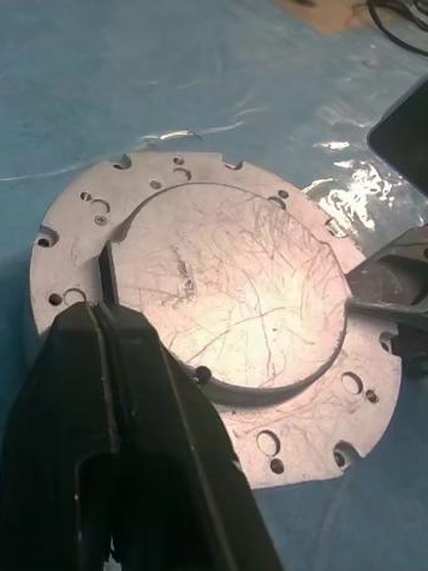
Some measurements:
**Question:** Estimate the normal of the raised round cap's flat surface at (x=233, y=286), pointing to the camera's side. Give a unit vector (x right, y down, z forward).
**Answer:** (0.45, -0.50, -0.74)

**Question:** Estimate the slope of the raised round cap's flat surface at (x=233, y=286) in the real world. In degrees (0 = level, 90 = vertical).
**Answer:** 11 degrees.

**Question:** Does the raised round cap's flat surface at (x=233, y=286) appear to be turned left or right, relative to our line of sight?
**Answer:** Right.

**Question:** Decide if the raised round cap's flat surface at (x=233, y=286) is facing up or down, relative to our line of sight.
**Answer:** Up.

